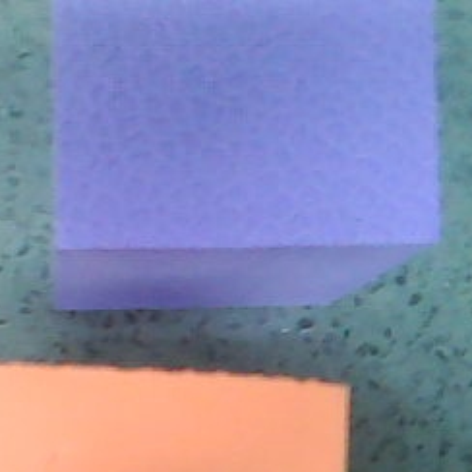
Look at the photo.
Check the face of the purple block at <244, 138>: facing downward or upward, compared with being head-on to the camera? up
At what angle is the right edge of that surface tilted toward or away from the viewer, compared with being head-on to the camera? 10 degrees away
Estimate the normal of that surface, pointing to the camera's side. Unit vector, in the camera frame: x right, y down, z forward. x=0.16, y=-0.25, z=-0.96
